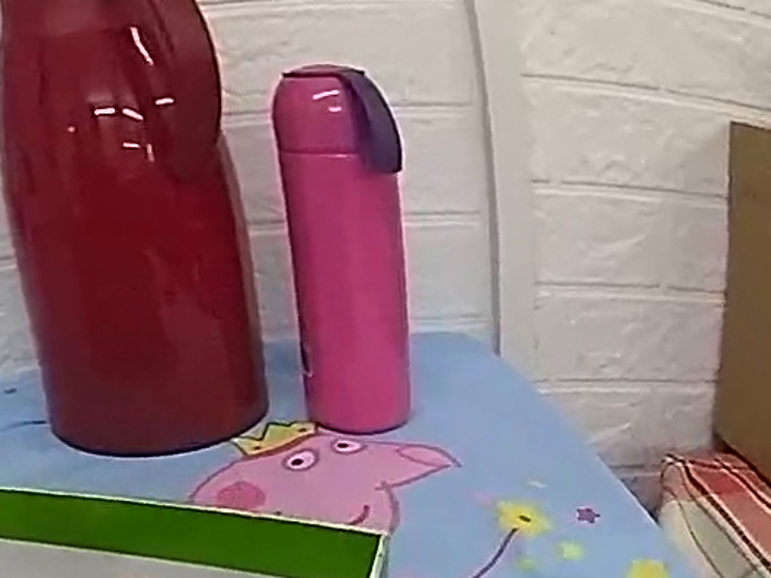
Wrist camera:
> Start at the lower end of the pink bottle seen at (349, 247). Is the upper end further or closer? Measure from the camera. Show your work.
Ends: upper (324, 66); lower (360, 431)
Axis, lower to upper (right, down, forward): [-0.02, -0.95, -0.31]
Result: closer
